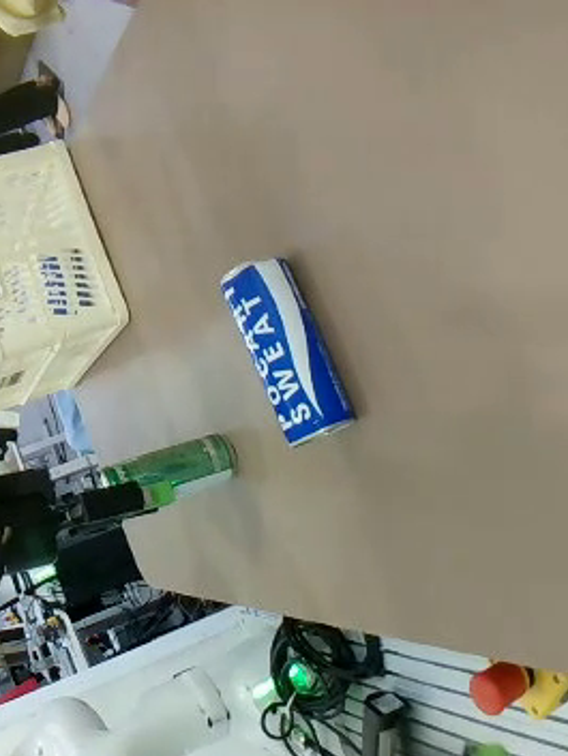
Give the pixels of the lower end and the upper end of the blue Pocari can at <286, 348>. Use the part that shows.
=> <324, 435> and <247, 262>
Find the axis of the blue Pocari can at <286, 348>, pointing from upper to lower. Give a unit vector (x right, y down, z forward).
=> x=0.40, y=0.91, z=-0.15
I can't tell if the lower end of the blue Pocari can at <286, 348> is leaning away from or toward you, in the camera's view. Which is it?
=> Toward.
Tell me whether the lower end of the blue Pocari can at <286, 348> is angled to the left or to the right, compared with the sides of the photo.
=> Right.
